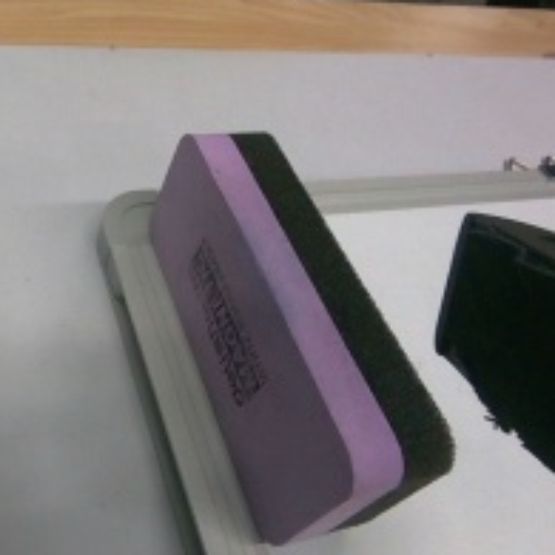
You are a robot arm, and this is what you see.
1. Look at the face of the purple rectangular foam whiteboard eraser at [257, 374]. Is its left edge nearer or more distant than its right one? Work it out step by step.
Normal (right, down, forward): [-0.81, 0.07, -0.58]
Result: more distant
